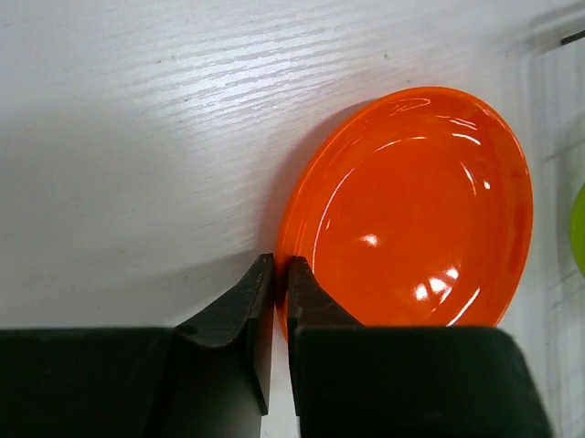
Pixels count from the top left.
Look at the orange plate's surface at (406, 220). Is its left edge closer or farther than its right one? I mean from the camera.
closer
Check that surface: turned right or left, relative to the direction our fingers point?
right
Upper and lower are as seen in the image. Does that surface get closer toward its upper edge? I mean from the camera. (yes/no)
yes
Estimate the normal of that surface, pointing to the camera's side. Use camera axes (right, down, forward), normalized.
(0.36, 0.22, -0.91)
